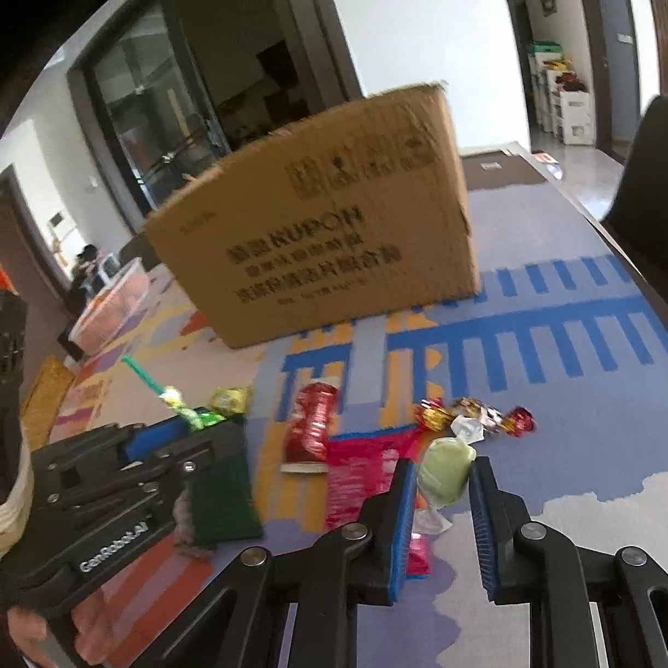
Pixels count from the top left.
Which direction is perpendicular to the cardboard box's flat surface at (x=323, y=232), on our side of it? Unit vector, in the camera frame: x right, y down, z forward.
[-0.16, 0.73, -0.67]
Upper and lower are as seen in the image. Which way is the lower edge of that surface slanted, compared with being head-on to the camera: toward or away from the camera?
Away
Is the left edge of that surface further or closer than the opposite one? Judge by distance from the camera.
Further
